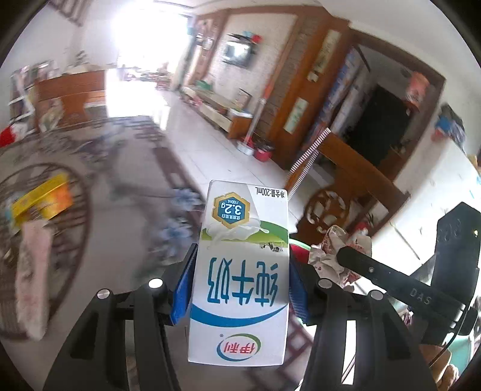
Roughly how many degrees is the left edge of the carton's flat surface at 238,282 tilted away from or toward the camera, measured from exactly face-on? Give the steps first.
Normal (right, down, forward): (0.11, -0.50, -0.86)
Result: Toward by 6°
